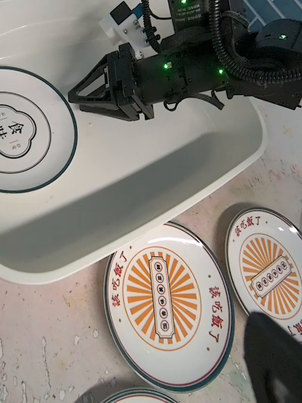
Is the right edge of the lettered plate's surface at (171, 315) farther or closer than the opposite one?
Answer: farther
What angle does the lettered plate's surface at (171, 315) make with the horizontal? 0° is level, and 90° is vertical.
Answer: 1 degree
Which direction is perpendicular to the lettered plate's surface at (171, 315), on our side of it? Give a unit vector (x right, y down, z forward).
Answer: x=0.50, y=-0.31, z=-0.81
